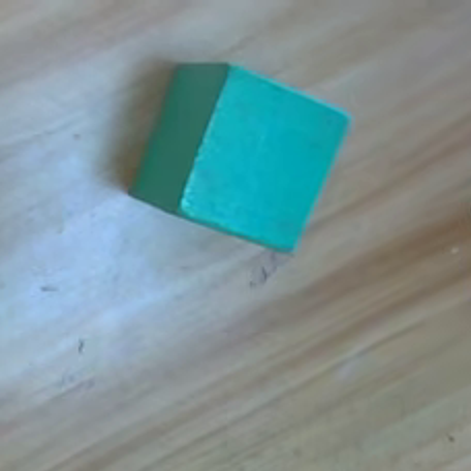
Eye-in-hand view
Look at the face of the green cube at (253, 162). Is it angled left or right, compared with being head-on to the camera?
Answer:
Right.
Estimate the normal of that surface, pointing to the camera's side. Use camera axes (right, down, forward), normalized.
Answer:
(0.43, 0.18, -0.89)
